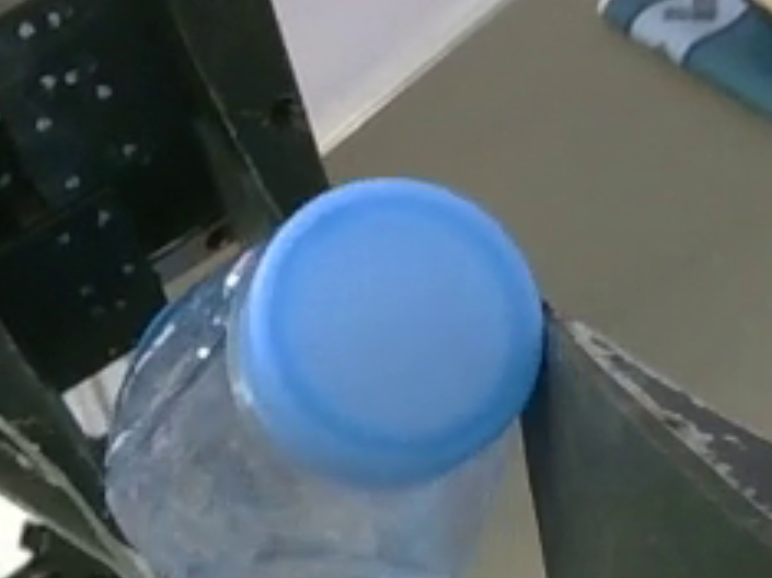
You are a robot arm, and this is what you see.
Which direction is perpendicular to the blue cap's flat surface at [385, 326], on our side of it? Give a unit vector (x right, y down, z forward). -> [0.05, -0.18, -0.98]
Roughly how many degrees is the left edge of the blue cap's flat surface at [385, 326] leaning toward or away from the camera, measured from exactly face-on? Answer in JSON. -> {"direction": "toward", "degrees": 3}
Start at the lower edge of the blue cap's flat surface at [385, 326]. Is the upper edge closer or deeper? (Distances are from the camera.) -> deeper
